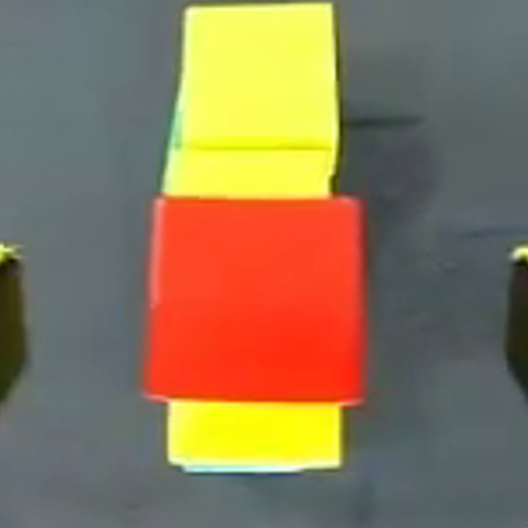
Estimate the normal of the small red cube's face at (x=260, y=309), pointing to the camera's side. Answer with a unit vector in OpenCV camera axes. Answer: x=-0.07, y=-0.11, z=-0.99
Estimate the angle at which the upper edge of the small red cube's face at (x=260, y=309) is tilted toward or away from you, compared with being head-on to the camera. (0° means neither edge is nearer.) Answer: Away from me by 3°.
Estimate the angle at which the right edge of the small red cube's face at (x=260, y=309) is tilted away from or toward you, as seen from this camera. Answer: Toward me by 4°.
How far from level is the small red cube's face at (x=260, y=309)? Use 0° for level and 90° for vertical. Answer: 2°.
